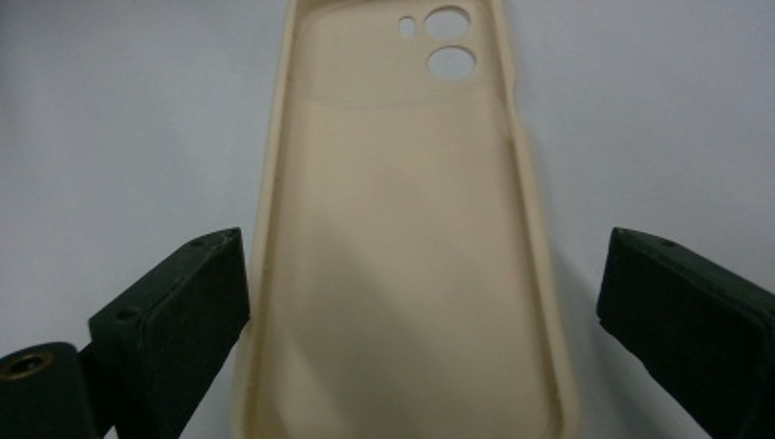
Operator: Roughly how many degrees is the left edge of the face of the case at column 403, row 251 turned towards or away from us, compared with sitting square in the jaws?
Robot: 6° away from us
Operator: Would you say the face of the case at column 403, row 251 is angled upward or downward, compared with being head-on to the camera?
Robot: upward
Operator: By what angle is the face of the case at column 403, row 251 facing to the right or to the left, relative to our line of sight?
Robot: 4° to the left
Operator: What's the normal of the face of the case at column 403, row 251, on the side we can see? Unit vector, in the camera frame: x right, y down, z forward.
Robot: [-0.10, -0.41, -0.91]
